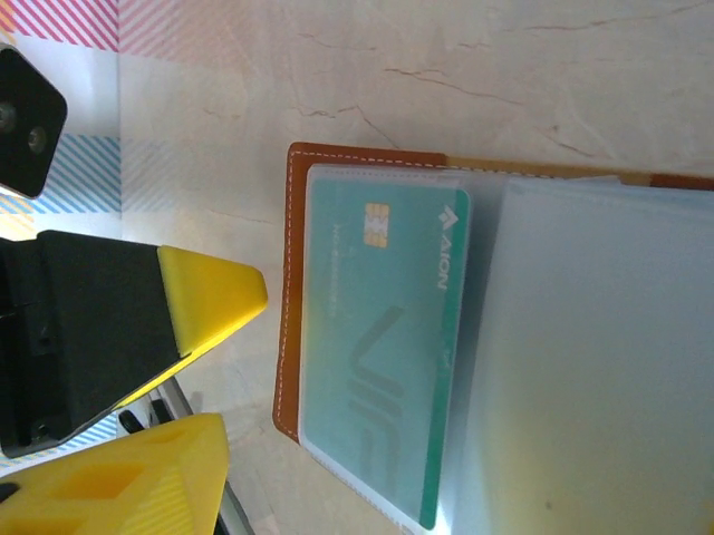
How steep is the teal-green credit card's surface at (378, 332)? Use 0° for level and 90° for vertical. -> 3°
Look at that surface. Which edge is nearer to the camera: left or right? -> right
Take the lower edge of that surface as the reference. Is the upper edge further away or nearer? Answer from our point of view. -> nearer
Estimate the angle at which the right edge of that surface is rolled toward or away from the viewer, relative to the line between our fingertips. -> toward by 48°
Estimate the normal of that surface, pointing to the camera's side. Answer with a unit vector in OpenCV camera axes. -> x=-0.75, y=0.10, z=-0.66
